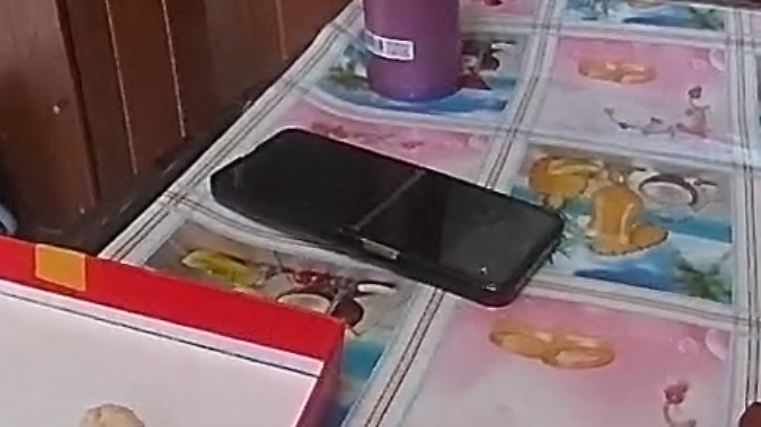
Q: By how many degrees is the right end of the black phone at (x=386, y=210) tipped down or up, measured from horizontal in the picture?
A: 19° down
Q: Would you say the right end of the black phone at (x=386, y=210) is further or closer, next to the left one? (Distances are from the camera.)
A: closer
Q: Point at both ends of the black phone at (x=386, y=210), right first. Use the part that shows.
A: (x=550, y=270) and (x=218, y=154)
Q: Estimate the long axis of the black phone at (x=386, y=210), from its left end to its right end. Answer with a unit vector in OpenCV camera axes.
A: (0.86, 0.29, -0.42)
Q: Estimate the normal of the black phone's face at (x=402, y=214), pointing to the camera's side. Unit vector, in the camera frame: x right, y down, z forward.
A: (0.03, -0.85, -0.53)
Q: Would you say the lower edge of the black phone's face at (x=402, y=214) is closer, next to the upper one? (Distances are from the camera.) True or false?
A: true
